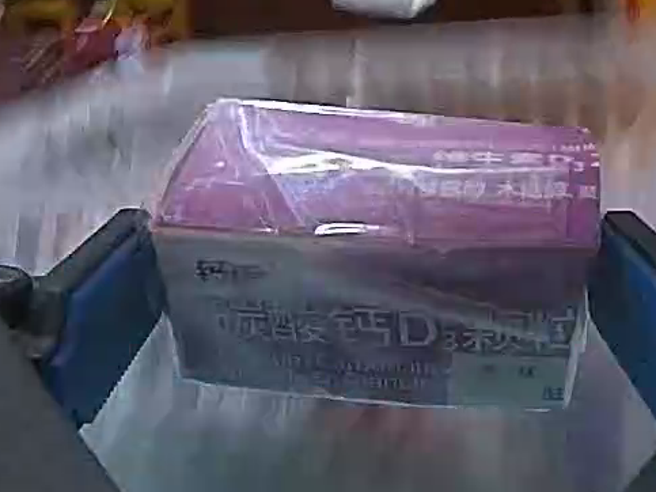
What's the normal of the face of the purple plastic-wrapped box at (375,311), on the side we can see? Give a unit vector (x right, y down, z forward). (-0.13, 0.56, -0.82)
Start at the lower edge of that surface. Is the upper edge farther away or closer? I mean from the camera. Closer.
